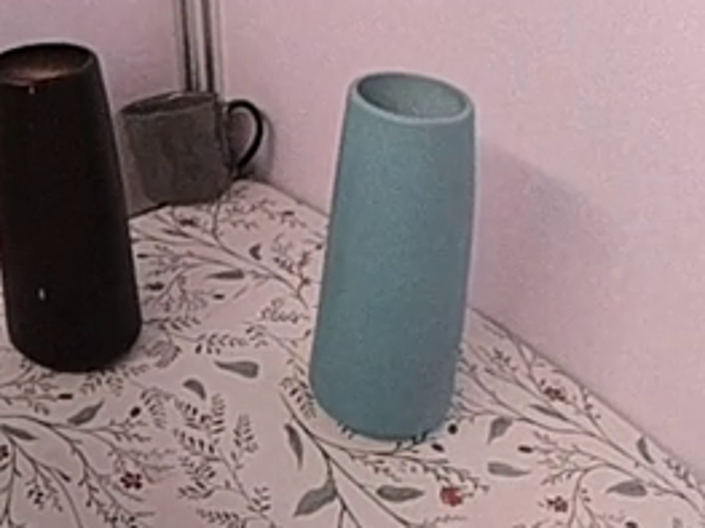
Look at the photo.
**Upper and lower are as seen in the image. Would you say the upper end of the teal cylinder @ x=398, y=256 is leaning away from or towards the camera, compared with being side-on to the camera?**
towards the camera

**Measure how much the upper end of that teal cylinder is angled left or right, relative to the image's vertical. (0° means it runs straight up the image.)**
right by 8°

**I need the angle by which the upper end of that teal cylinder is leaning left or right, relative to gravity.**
0°

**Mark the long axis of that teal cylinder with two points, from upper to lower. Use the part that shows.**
x=416, y=75 and x=369, y=435

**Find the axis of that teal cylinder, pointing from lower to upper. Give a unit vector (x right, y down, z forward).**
x=0.12, y=-0.86, z=-0.49

